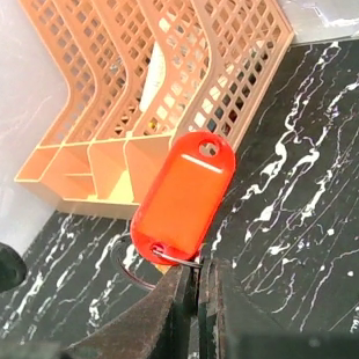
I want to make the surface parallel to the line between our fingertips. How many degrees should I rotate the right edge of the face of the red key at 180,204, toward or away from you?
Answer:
turn it toward me by 2 degrees
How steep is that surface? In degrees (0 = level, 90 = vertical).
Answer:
42 degrees
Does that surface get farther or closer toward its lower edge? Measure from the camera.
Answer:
closer
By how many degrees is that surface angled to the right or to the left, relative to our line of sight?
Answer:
to the left by 1 degree
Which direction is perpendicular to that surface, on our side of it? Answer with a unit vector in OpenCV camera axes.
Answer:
(-0.02, -0.40, -0.92)
